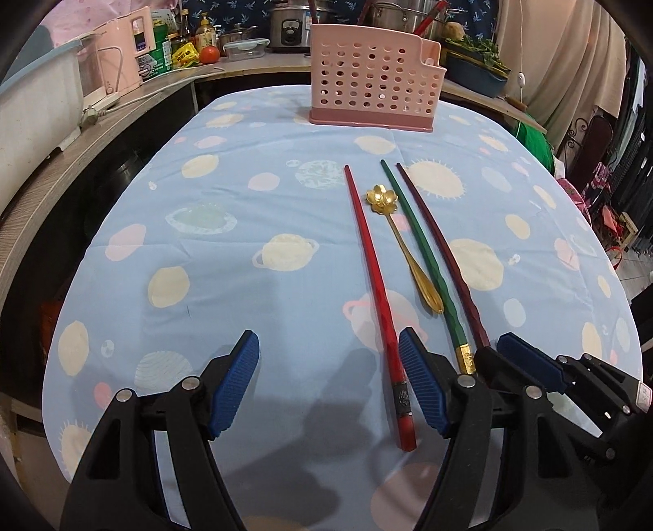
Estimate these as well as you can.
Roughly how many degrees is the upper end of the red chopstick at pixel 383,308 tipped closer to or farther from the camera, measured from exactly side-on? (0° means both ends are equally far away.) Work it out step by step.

Ends: upper 345,166; lower 409,451
Axis, lower to upper (right, down, forward): [-0.10, -0.81, 0.58]
Result: farther by 34°

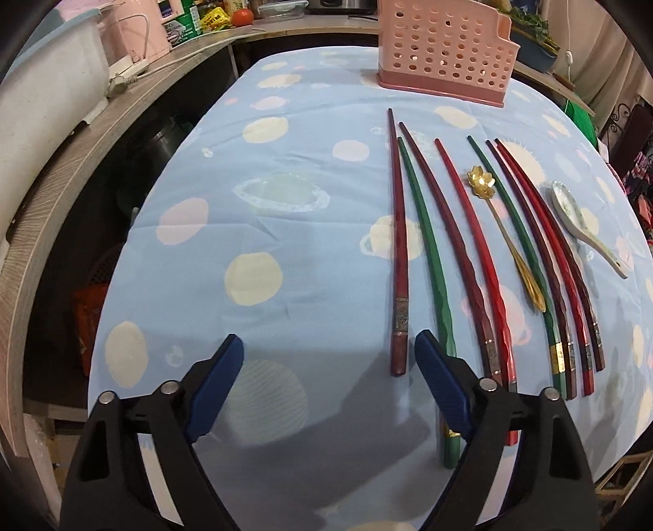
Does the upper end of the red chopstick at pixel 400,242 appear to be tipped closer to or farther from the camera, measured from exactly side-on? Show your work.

Ends: upper 389,108; lower 396,376
Axis, lower to upper (right, down, forward): [0.13, -0.89, 0.44]
Result: farther

